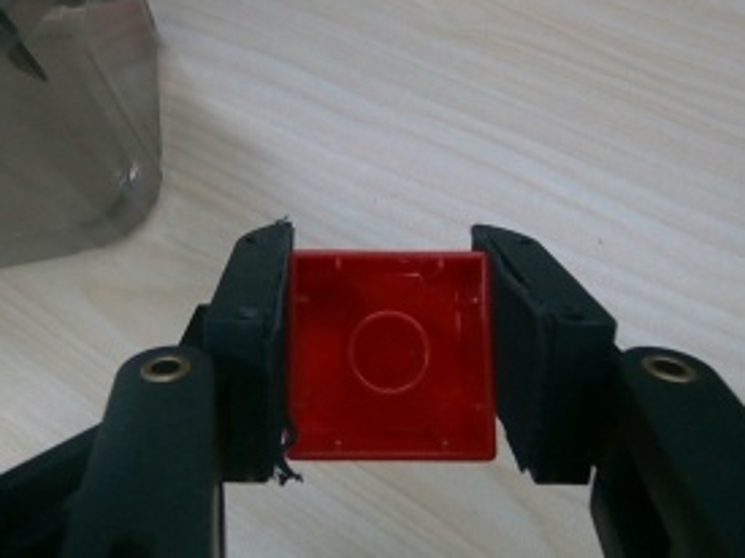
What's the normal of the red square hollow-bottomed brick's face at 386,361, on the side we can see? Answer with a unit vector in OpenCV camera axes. (0.03, -0.14, -0.99)
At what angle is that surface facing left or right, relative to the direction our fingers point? 3 deg left
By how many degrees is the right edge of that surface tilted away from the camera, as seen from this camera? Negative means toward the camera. 3
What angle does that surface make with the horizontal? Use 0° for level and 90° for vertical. 11 deg
